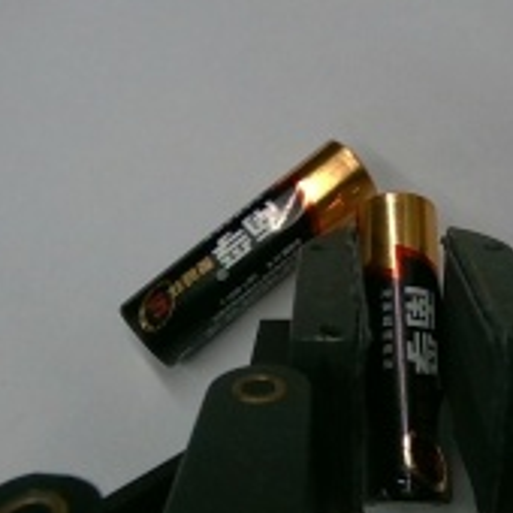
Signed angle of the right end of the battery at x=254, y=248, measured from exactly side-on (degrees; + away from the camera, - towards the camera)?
6
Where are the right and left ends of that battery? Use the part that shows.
x=358, y=158 and x=145, y=342
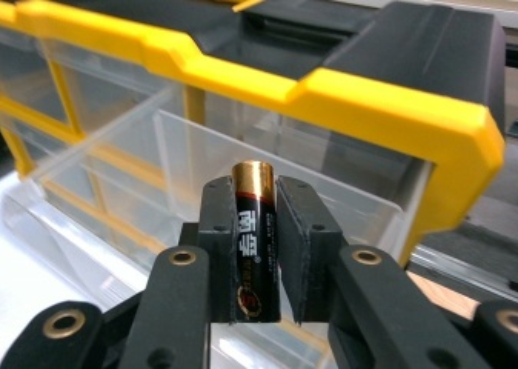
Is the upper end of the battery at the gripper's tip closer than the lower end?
No.
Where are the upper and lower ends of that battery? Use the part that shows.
x=254, y=161 and x=260, y=322
